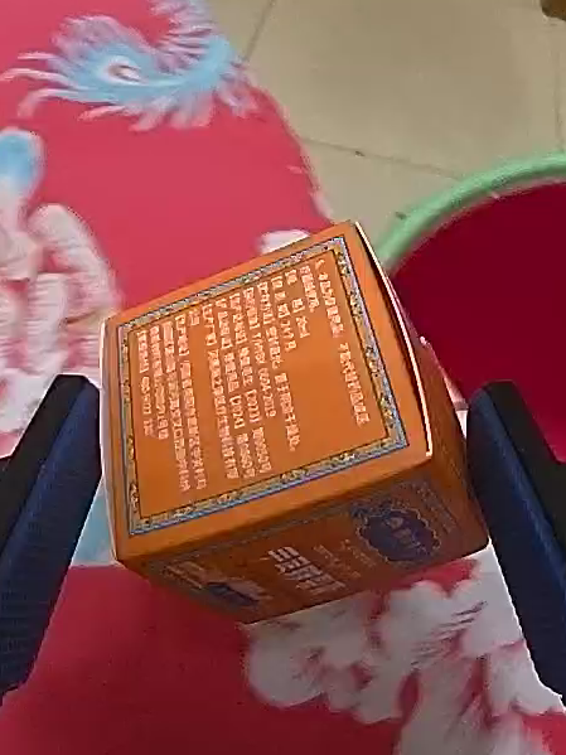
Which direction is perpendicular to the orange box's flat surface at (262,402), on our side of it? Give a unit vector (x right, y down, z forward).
(-0.40, -0.45, -0.80)
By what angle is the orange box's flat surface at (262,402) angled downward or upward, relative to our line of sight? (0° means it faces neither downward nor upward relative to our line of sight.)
28° upward
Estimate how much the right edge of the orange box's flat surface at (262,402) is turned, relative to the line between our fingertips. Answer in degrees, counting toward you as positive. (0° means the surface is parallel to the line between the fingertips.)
24
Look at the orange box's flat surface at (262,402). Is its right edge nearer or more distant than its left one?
Nearer
